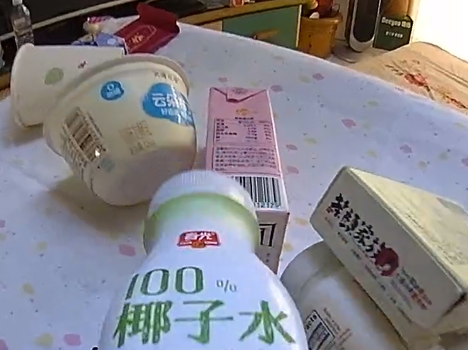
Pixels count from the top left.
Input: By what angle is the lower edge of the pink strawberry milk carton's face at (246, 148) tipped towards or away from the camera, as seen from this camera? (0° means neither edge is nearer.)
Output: towards the camera by 56°
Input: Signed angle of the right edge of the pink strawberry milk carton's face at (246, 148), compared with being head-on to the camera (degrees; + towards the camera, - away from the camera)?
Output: -5
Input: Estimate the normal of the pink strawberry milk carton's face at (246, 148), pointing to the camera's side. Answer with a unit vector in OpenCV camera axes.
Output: [0.03, -0.79, -0.61]
